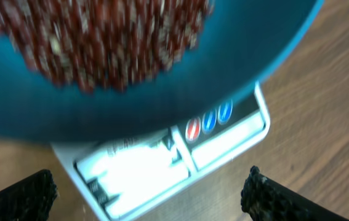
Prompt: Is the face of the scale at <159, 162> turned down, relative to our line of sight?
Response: Yes

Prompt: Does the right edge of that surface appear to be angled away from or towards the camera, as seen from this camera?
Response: Away from the camera

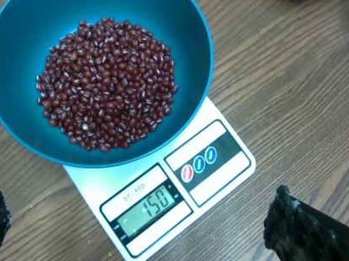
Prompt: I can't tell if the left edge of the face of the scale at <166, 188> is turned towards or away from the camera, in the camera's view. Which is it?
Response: Towards the camera

